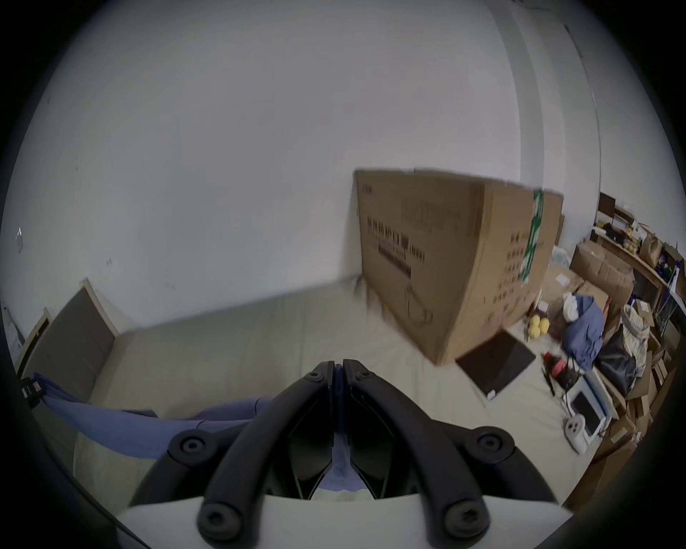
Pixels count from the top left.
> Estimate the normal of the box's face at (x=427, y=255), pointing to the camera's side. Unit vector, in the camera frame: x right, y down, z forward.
x=-0.95, y=0.22, z=-0.22
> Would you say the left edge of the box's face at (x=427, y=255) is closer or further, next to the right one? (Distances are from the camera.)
Further.
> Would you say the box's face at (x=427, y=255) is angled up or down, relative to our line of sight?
Down.
